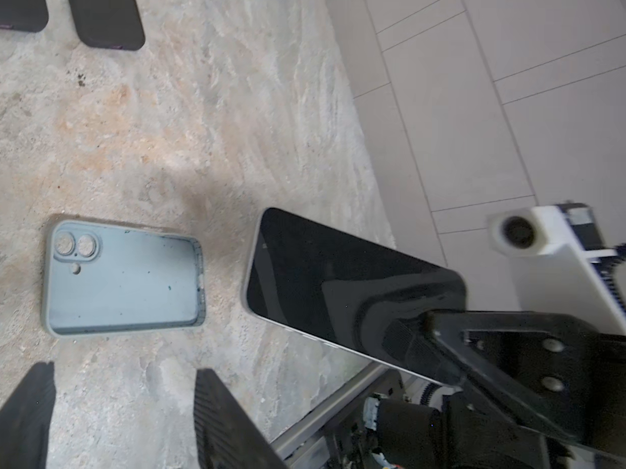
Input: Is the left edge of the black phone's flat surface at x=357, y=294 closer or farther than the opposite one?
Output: Closer.
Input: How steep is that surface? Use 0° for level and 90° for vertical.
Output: 31°.
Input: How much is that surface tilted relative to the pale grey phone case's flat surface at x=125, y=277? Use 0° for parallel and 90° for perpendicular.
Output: 32°.
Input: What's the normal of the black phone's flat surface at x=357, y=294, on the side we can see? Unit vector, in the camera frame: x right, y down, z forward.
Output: (0.52, -0.10, -0.85)
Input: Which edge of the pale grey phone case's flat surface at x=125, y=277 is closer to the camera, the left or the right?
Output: Left.
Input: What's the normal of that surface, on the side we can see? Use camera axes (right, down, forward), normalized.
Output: (0.88, -0.18, -0.44)
